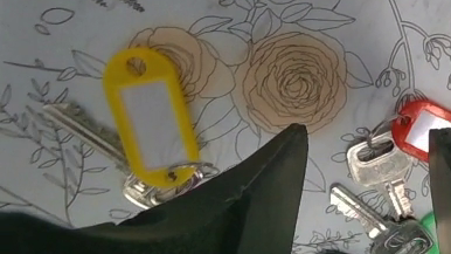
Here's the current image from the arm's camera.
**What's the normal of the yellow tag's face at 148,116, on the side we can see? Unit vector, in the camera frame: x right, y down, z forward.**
(-0.04, 0.34, -0.94)

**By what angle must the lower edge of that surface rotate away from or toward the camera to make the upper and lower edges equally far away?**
Turn it 19 degrees toward the camera

